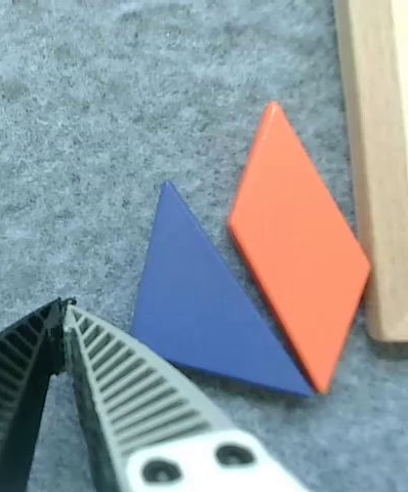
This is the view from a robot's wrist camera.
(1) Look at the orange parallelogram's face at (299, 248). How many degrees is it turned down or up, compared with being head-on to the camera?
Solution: up by 3°
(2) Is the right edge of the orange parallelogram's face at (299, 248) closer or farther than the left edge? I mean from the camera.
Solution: farther
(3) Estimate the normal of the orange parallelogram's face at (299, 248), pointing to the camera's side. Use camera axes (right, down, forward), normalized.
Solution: (0.11, -0.06, -0.99)
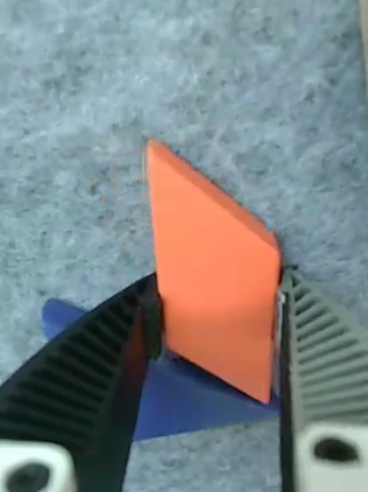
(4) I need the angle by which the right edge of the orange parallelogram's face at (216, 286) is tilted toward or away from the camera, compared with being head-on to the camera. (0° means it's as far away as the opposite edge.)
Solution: toward by 2°
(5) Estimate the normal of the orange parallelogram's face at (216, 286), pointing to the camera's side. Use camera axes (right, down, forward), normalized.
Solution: (-0.07, 0.55, -0.83)
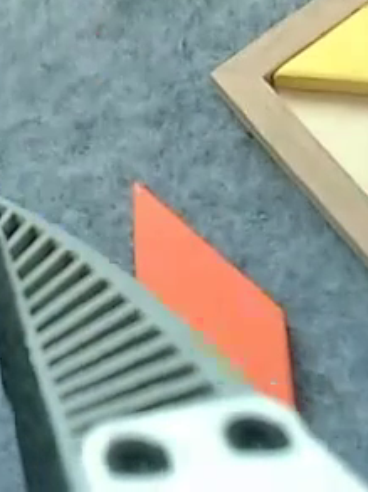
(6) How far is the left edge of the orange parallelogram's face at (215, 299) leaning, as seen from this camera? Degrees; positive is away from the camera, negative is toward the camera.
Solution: 5
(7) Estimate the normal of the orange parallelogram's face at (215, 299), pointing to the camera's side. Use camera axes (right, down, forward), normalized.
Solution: (-0.11, -0.18, -0.98)
